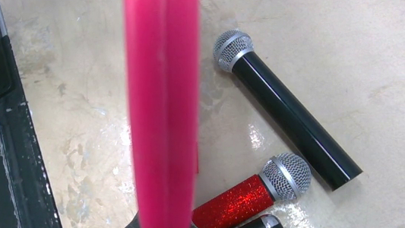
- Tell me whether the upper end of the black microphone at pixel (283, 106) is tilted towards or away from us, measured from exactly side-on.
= away
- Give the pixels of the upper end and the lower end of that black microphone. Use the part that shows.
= (221, 35) and (347, 182)
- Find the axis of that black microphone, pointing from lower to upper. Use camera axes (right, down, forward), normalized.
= [-0.55, -0.73, 0.40]
